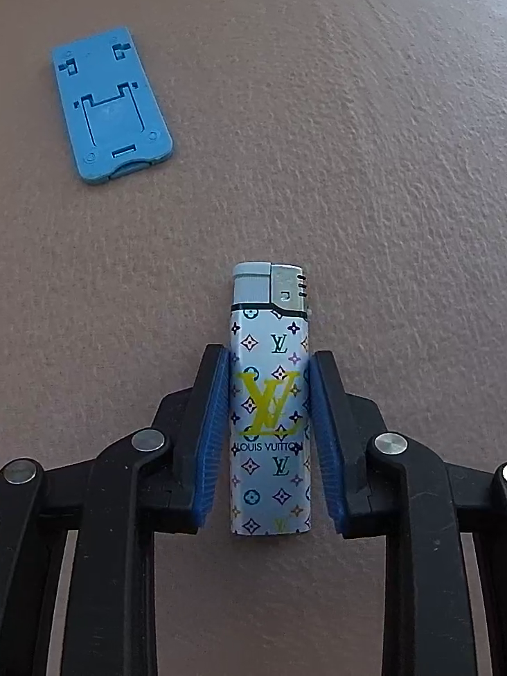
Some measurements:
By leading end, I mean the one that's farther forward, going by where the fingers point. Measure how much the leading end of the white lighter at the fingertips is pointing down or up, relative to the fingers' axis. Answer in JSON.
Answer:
{"direction": "up", "degrees": 53}
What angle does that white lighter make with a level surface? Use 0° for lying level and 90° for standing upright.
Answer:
1°.
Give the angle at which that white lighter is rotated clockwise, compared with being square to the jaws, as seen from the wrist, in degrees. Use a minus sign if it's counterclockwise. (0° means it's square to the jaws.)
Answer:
-3
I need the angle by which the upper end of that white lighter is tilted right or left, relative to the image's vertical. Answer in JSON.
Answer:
{"direction": "left", "degrees": 2}
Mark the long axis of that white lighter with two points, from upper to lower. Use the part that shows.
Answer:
(264, 261) and (274, 535)
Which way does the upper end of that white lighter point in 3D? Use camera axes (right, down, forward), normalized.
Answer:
x=-0.03, y=-0.99, z=0.17
